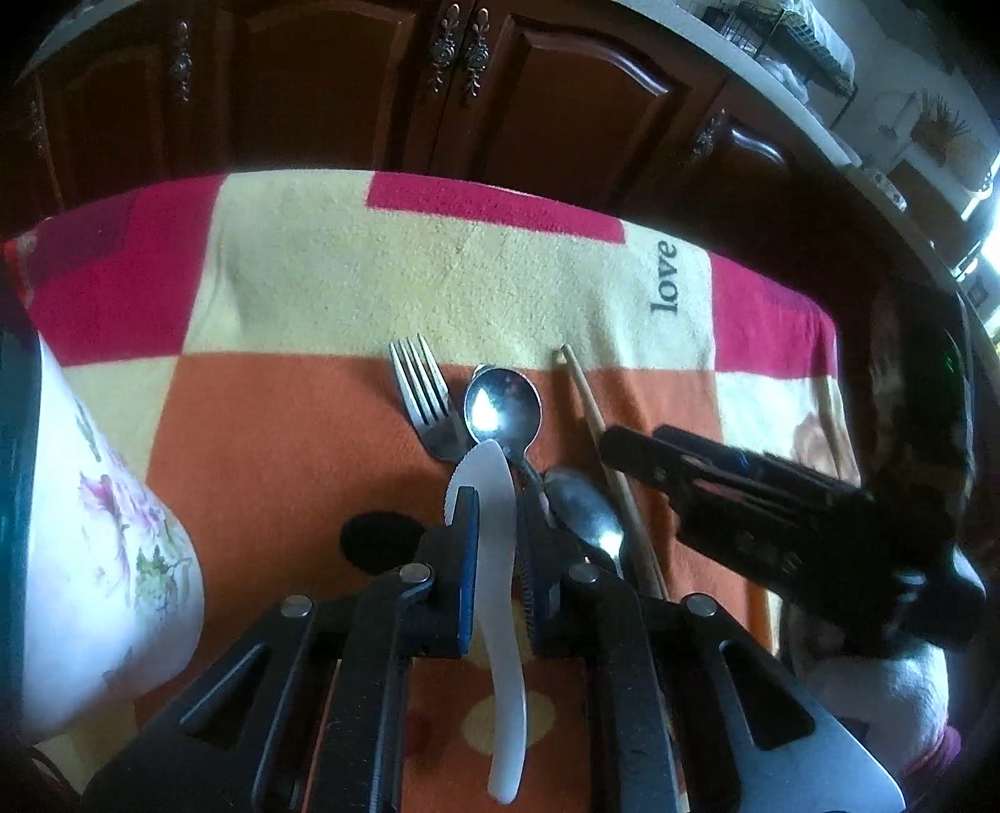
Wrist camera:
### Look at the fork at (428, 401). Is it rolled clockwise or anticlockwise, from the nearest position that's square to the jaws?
anticlockwise

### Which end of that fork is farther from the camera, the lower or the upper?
the upper end

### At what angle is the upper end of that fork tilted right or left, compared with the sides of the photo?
left by 22°

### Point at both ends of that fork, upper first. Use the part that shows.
(403, 337) and (454, 464)

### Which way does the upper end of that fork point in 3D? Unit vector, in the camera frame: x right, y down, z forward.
[-0.41, -0.89, 0.19]

